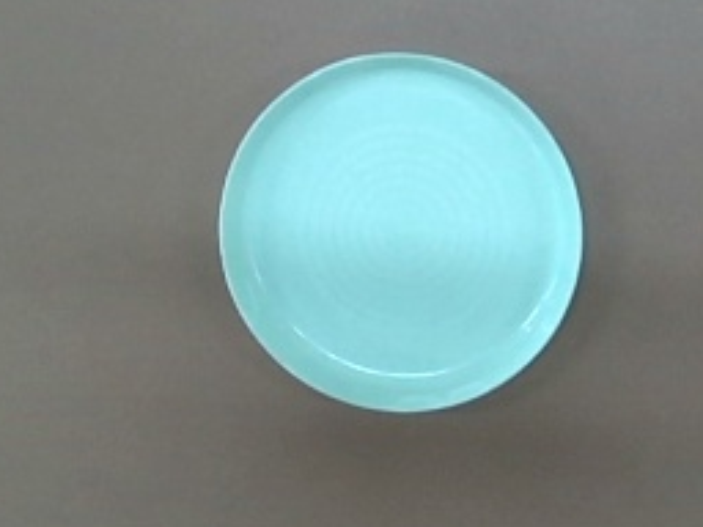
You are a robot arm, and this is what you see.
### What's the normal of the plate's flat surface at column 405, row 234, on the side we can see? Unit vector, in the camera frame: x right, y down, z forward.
(-0.15, 0.22, -0.96)

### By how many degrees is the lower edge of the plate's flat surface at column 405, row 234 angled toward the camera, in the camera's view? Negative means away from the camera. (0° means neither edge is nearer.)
-11

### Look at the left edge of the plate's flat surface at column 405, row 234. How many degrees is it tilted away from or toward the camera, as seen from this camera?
6° away from the camera

